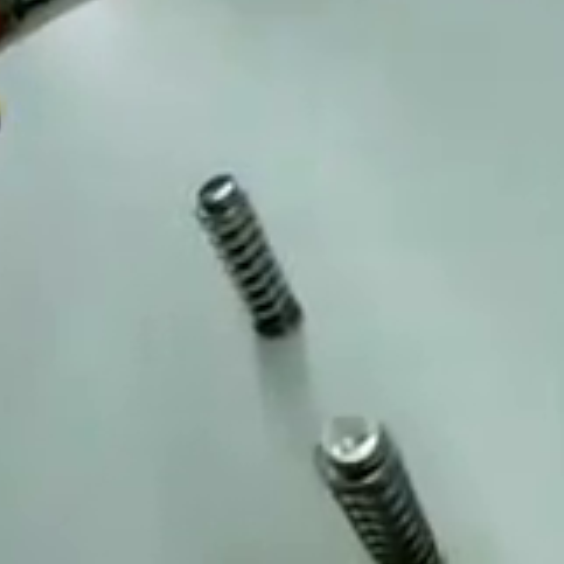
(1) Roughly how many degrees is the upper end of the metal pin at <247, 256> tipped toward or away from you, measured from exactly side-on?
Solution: toward me by 37 degrees
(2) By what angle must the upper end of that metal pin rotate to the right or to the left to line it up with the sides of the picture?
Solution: turn it to the right by 27 degrees
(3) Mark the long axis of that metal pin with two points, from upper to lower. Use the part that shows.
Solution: <209, 179> and <287, 333>
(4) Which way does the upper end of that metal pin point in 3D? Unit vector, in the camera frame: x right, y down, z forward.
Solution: (-0.34, -0.69, -0.64)
